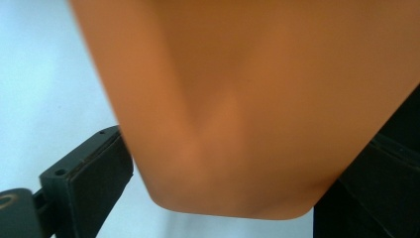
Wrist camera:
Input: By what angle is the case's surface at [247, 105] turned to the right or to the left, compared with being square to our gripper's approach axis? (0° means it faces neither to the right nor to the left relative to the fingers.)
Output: 4 deg left
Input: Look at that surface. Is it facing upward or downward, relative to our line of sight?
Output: Down
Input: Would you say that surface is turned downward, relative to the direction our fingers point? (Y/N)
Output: Y
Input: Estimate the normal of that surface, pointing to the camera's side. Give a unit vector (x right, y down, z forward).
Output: (-0.06, 0.71, -0.70)
